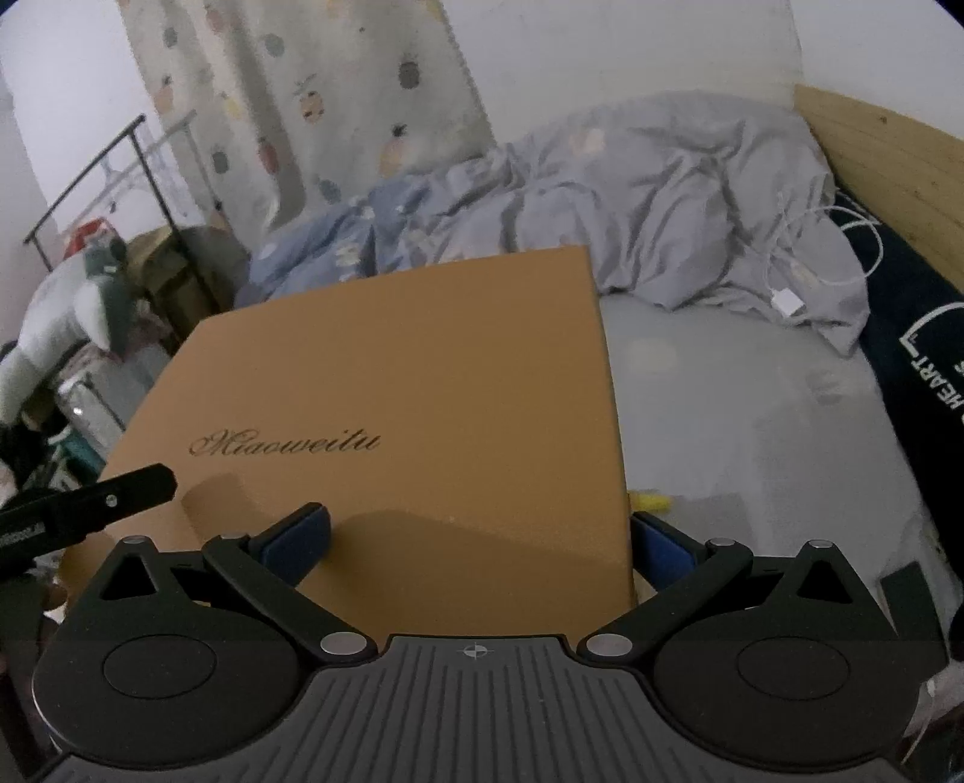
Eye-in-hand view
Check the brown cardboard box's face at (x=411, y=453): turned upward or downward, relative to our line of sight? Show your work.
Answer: Normal (right, down, forward): [-0.19, -0.65, -0.74]
Result: upward
